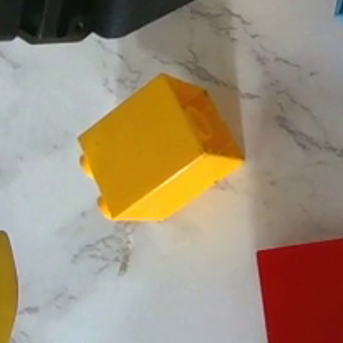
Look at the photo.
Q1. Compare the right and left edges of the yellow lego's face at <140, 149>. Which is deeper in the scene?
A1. The left edge.

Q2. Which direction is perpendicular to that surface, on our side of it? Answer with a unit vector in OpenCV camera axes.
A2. (-0.49, -0.06, -0.87)

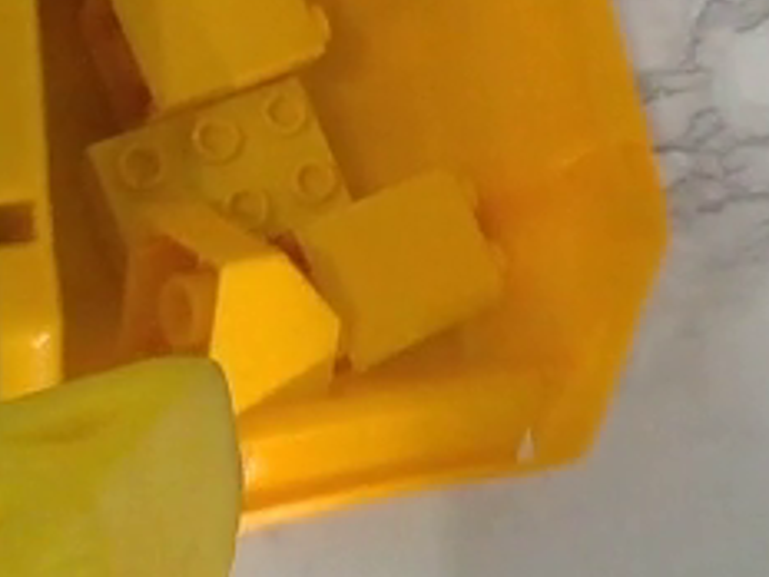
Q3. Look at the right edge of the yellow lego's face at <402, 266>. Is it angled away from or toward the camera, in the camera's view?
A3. Away from the camera.

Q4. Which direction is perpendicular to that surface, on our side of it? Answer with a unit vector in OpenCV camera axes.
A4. (0.34, -0.17, -0.93)

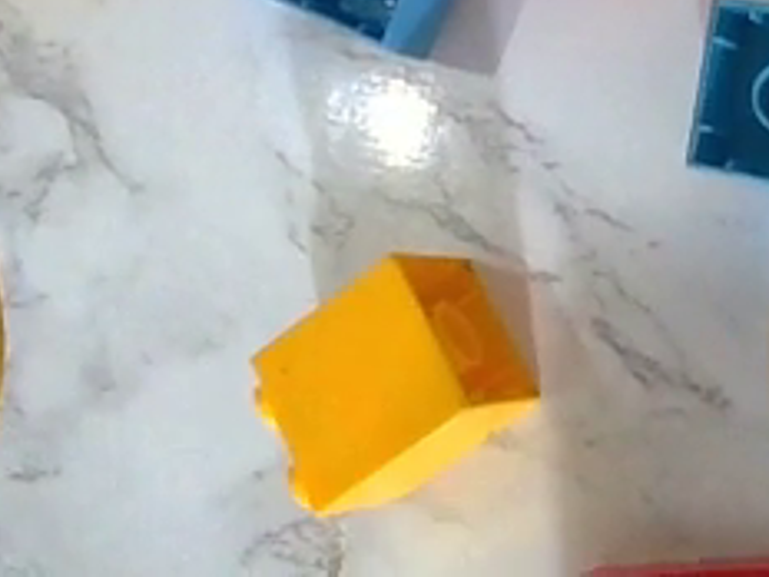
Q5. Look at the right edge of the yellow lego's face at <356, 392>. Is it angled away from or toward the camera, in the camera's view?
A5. Toward the camera.

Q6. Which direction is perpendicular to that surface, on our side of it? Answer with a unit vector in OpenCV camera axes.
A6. (-0.51, -0.01, -0.86)

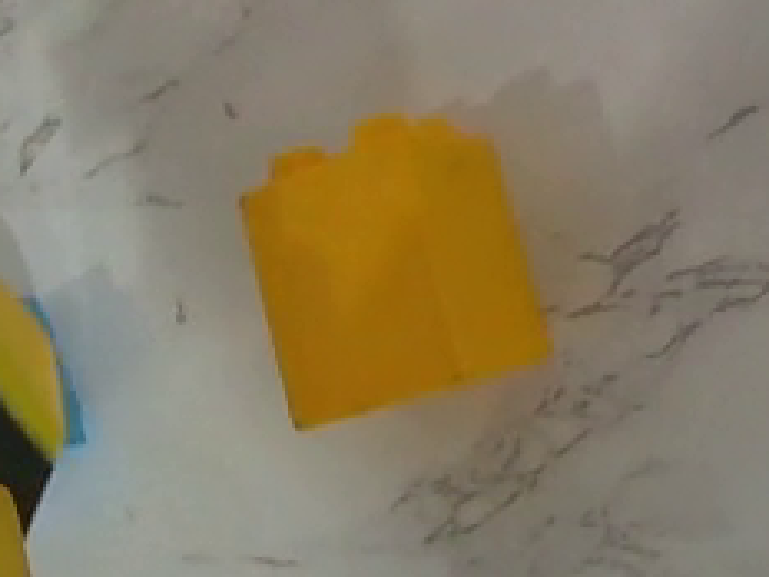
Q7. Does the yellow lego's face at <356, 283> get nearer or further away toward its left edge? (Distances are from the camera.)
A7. Further away.

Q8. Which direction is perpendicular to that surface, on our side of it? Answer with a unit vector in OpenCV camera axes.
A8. (-0.52, 0.06, -0.85)

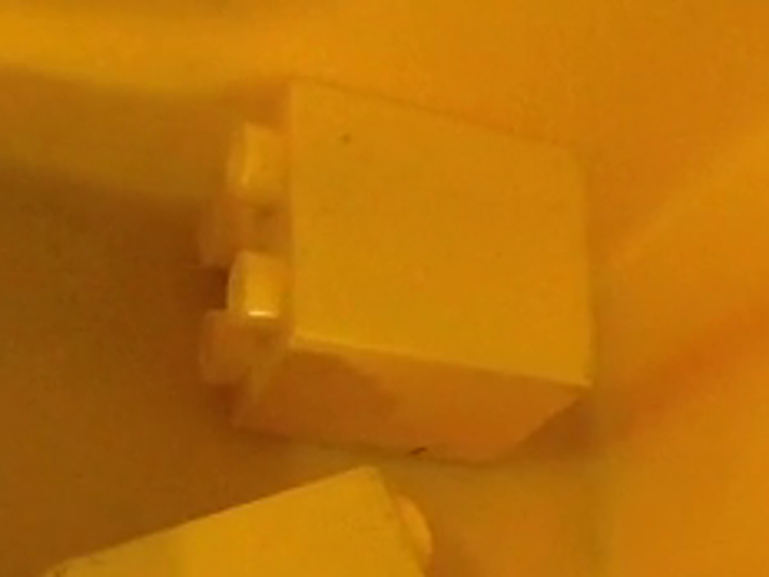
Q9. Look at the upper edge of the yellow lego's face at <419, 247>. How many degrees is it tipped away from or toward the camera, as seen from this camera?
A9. Away from the camera by 24°.

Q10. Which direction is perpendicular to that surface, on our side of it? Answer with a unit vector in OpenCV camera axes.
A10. (0.32, -0.36, -0.88)

